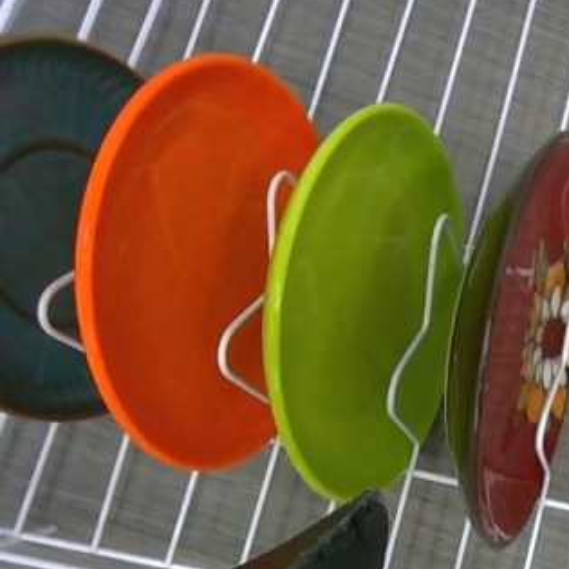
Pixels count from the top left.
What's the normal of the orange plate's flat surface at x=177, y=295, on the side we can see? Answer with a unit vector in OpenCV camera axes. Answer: (0.84, 0.07, -0.54)
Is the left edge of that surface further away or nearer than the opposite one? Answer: nearer
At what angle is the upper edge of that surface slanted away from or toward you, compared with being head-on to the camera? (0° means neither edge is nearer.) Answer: 6 degrees toward
